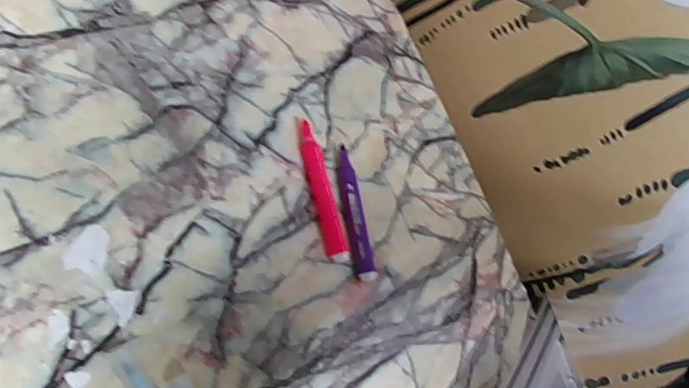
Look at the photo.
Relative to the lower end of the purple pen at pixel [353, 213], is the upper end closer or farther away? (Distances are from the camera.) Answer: Farther away
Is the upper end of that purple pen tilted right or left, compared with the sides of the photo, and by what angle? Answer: Left by 12 degrees
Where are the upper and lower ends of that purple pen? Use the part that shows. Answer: [340, 146] and [367, 280]
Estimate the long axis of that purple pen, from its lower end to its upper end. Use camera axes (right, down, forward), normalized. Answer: (-0.19, -0.94, 0.27)
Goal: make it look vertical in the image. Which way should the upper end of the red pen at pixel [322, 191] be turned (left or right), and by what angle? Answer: Turn it right by 16 degrees
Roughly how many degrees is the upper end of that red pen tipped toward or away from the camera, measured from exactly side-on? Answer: Away from the camera by 10 degrees
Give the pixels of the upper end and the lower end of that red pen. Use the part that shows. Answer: [302, 118] and [342, 263]
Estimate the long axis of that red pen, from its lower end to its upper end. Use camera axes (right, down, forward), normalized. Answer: (-0.27, -0.95, 0.16)
